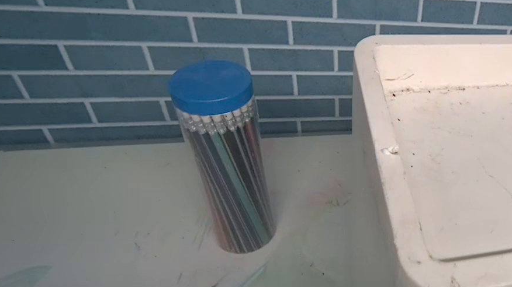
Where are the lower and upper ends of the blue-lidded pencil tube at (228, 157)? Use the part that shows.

(250, 251) and (205, 60)

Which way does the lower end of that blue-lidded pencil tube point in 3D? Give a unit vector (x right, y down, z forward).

(0.14, 0.79, 0.60)

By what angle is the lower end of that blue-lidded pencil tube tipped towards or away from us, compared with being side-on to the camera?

40 degrees away from us

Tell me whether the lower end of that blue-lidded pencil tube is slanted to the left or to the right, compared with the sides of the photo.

To the right

